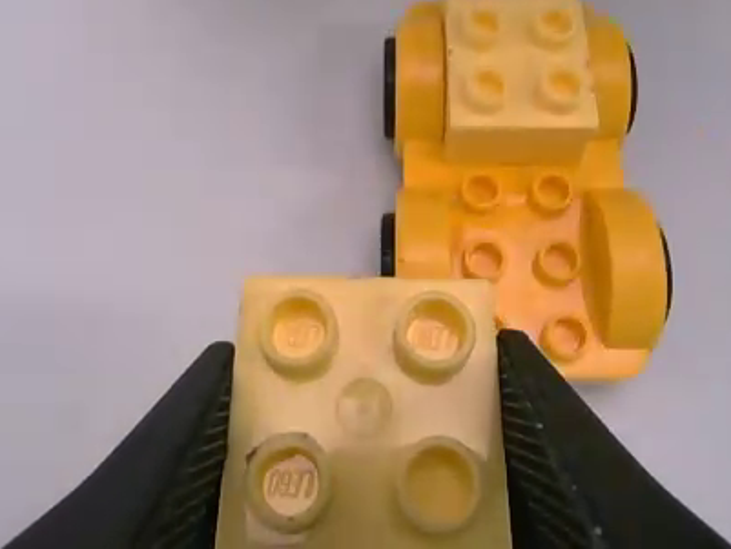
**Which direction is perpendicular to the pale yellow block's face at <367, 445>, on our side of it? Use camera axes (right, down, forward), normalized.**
x=-0.03, y=-0.35, z=-0.94

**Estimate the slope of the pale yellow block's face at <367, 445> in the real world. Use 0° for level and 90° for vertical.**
6 deg.

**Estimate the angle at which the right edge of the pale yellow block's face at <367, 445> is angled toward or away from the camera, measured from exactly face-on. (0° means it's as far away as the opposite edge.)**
2 deg toward the camera.

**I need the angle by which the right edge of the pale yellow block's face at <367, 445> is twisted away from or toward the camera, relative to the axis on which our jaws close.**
2 deg toward the camera.

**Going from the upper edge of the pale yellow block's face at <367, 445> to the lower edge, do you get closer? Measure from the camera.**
Yes.

